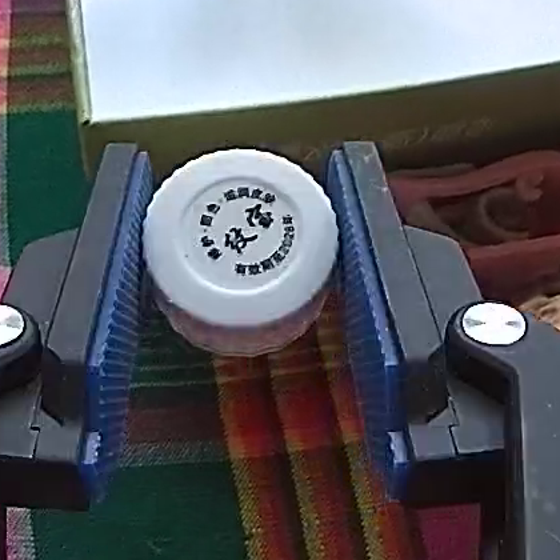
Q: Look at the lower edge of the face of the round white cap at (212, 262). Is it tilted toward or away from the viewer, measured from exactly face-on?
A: toward the viewer
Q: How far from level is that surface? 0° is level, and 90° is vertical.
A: 10°
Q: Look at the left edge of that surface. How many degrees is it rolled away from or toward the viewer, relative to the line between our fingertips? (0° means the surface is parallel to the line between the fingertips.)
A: away from the viewer by 6°
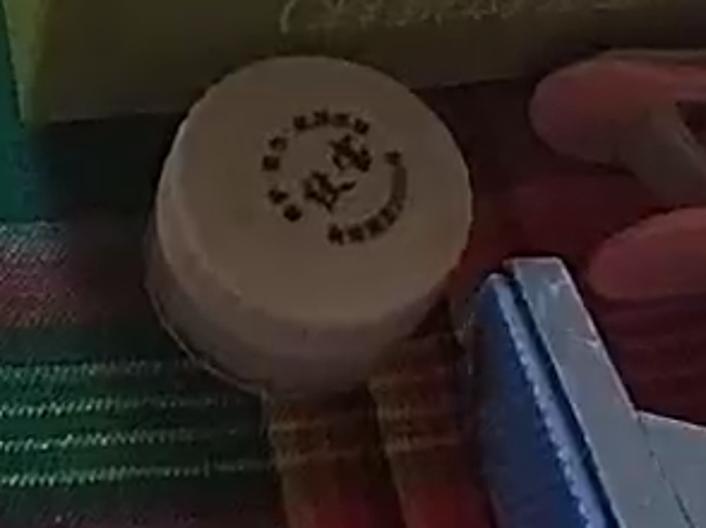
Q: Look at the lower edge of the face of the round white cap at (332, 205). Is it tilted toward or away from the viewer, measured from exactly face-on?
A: toward the viewer
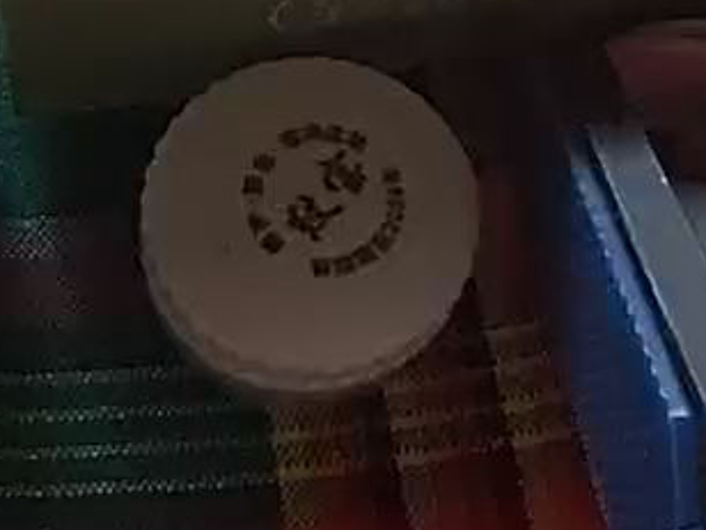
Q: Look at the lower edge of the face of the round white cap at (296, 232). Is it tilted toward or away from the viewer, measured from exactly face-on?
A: toward the viewer
